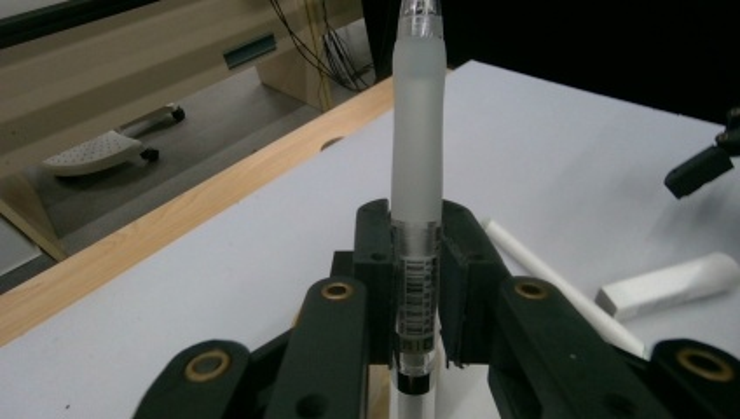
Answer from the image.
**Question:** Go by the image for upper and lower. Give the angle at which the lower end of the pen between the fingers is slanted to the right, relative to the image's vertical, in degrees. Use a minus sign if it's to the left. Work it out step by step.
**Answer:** Ends: lower column 415, row 395; upper column 417, row 0
Result: 0

